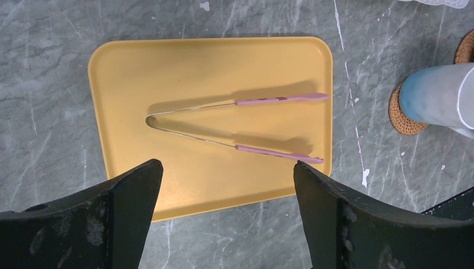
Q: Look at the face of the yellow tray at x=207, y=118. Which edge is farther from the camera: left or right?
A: right
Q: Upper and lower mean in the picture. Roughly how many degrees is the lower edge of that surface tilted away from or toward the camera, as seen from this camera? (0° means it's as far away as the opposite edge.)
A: away by 7 degrees
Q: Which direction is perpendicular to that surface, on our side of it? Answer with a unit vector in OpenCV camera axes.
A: x=0.26, y=0.18, z=-0.95
